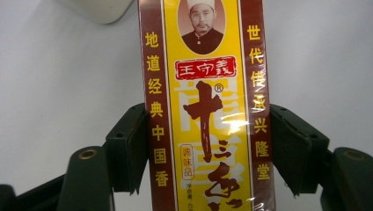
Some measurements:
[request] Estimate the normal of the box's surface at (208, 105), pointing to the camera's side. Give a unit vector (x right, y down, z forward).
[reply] [0.00, 0.01, -1.00]
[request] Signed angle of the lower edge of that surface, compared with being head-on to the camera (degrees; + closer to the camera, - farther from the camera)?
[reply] -1
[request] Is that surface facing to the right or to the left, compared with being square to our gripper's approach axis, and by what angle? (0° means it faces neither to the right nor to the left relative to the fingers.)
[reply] 0 deg.
